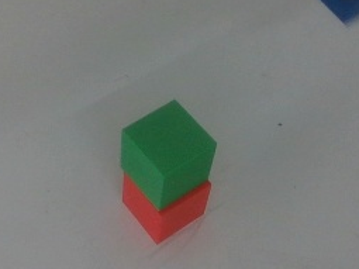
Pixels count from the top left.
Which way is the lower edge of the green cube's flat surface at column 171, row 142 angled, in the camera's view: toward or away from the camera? toward
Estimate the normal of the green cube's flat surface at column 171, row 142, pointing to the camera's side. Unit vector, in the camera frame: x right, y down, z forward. x=0.08, y=-0.50, z=-0.86
